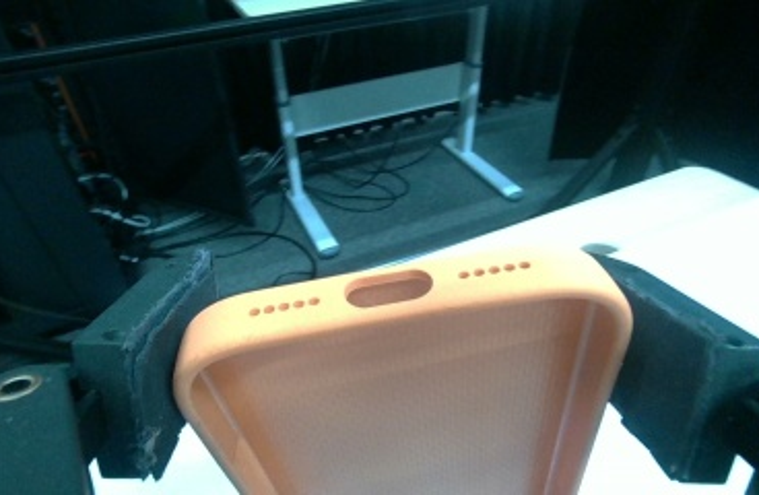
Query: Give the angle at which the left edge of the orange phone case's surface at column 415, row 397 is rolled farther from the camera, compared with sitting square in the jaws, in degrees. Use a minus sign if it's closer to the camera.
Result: -3
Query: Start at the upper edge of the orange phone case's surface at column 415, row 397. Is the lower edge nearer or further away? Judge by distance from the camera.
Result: further away
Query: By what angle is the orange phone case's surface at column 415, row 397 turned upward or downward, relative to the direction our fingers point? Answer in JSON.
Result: {"direction": "down", "degrees": 18}
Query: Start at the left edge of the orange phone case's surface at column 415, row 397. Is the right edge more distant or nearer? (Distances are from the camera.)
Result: more distant
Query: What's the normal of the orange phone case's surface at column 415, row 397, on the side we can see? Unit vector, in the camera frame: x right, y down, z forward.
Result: [0.11, 0.58, -0.81]
